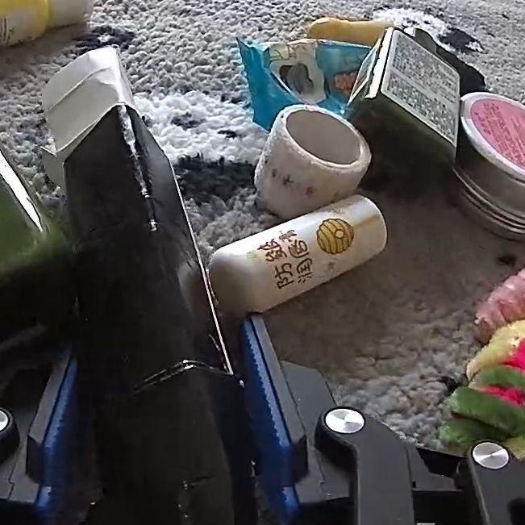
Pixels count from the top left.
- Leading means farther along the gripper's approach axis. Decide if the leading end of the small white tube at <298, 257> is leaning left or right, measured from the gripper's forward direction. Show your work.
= Ends: right <384, 218>; left <212, 293>
Axis, left to right (right, down, forward): [0.82, -0.33, 0.47]
Fingers: [-0.18, -0.38, 0.91]
Result: Right.
